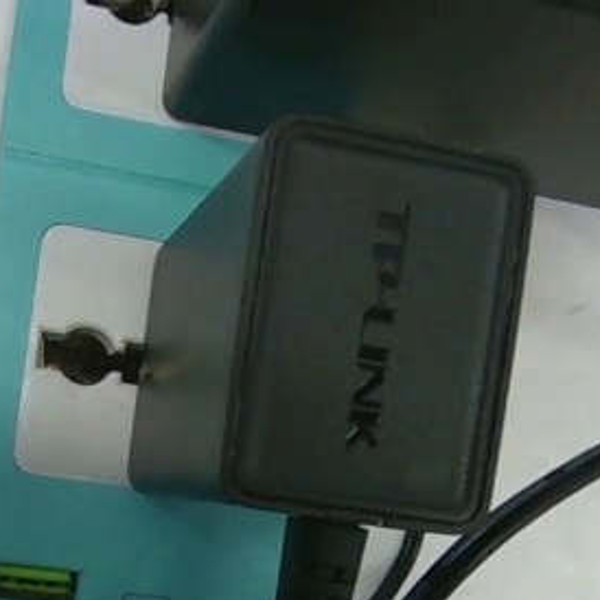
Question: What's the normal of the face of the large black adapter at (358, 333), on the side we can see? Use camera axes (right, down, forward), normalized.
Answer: (0.26, -0.19, -0.95)

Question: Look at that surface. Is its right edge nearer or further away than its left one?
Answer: Further away

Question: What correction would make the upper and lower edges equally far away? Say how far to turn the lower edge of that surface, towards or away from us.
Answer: Turn it away from us by 9°

